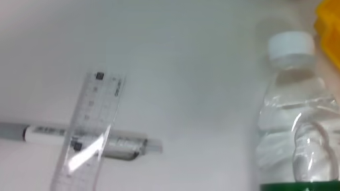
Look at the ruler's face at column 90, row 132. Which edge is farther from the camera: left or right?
Left

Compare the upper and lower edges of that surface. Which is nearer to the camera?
Lower

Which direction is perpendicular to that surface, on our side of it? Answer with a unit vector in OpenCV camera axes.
[-0.10, -0.23, -0.97]

